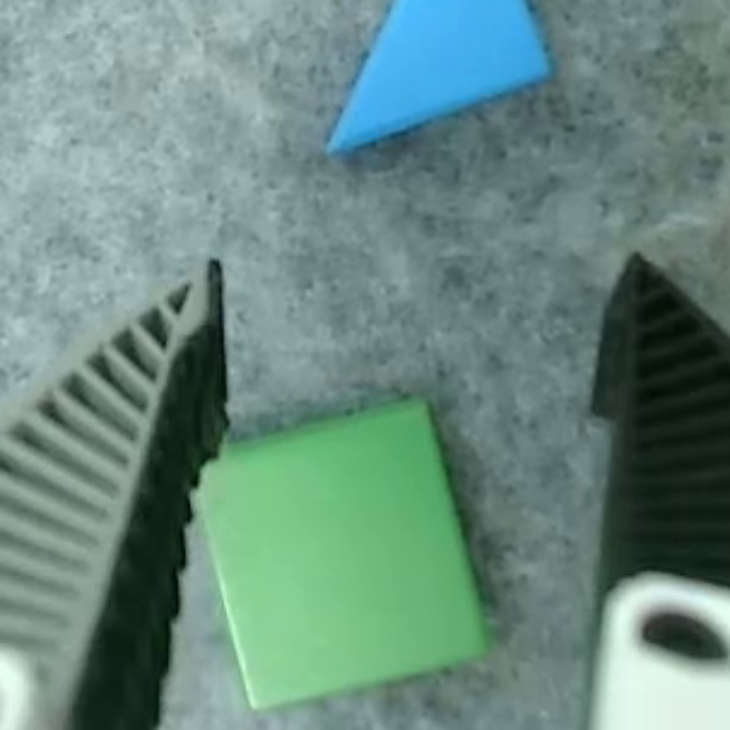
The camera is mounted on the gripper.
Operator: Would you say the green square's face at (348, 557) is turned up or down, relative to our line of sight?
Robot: down
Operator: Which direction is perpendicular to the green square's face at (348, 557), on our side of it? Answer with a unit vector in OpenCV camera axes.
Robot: [0.00, 0.19, -0.98]
